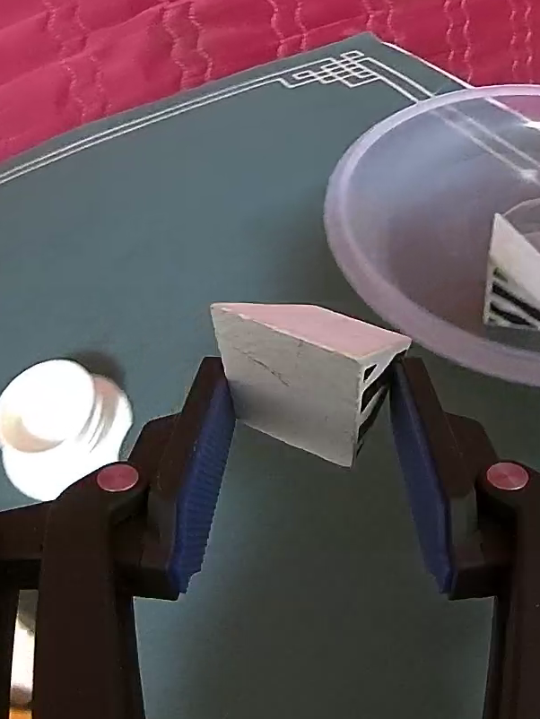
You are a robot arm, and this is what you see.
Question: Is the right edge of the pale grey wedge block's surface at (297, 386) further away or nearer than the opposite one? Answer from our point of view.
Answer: nearer

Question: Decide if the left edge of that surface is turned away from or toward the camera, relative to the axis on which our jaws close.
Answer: away from the camera

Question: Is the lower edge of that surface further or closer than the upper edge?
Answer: further

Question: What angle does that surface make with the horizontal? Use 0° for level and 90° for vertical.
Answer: 76°

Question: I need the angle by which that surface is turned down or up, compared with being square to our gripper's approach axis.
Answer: down by 12°

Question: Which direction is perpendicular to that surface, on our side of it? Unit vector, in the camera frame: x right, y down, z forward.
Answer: [-0.46, 0.59, -0.66]

